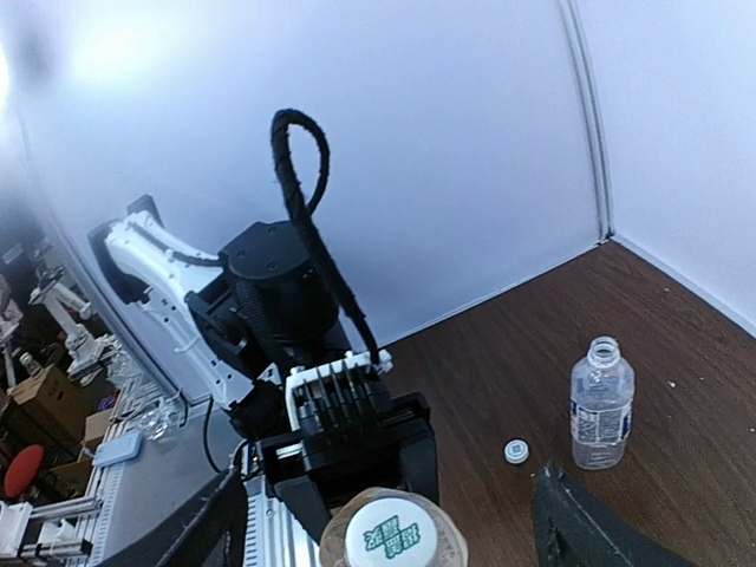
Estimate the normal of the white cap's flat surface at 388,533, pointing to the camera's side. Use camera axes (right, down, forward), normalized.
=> (-0.02, -0.60, -0.80)
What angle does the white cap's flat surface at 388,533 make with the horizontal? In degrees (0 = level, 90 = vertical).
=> 28°
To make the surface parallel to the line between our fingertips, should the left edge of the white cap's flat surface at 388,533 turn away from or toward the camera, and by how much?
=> Turn it 1° away from the camera
